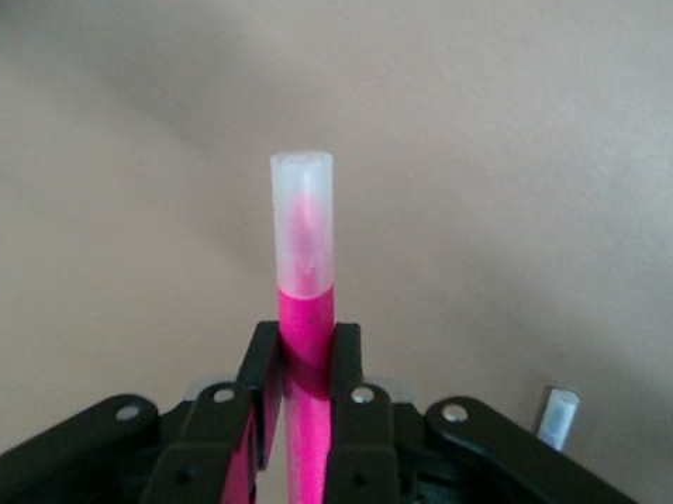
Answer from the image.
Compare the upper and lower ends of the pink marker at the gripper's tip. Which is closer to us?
upper
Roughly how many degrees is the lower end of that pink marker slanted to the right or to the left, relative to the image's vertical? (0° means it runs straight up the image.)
right by 2 degrees
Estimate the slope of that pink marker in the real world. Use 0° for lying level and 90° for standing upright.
1 degree
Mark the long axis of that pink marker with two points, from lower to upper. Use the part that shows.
311,503 and 300,152
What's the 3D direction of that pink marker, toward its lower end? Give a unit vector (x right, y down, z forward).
[0.01, 0.92, 0.40]
